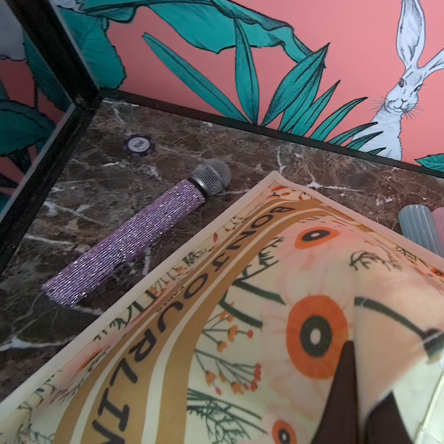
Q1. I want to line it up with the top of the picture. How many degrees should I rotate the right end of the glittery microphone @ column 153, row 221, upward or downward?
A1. turn it down by 38 degrees

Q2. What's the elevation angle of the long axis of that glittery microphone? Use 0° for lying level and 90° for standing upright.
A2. 3 degrees

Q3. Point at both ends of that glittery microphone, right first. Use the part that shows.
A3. column 225, row 164 and column 53, row 300

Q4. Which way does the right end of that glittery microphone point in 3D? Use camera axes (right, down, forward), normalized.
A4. x=0.70, y=-0.69, z=0.18

